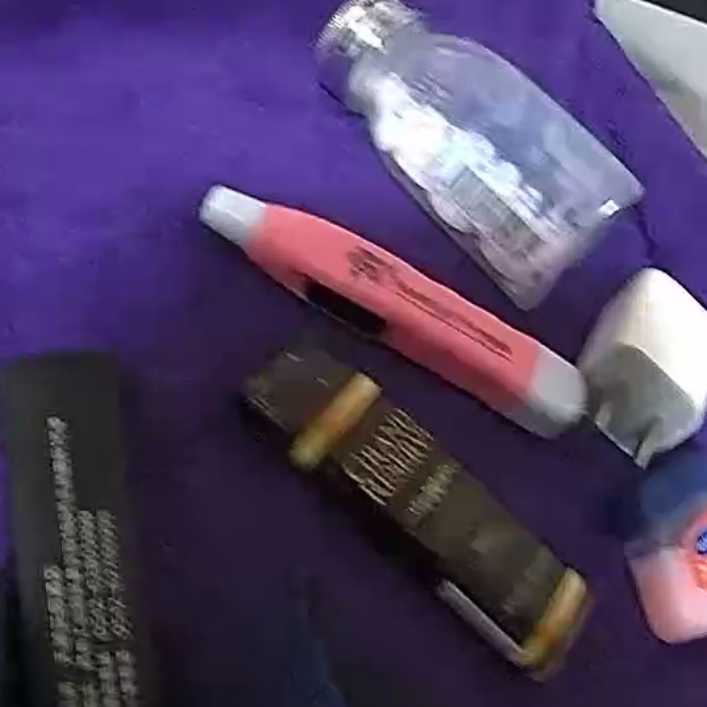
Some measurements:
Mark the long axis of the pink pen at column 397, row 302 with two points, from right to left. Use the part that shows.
column 582, row 416 and column 206, row 196

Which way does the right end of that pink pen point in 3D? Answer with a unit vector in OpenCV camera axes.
[0.87, 0.49, 0.08]

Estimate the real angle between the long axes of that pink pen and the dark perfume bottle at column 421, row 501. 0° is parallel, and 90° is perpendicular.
14 deg

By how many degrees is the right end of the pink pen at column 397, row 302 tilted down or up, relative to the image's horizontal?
30 deg down

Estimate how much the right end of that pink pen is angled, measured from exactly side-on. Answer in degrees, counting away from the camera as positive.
6

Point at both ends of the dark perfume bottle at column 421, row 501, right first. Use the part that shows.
column 573, row 647 and column 265, row 357

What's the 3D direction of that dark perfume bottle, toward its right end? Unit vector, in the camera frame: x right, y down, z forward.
[0.75, 0.66, -0.06]

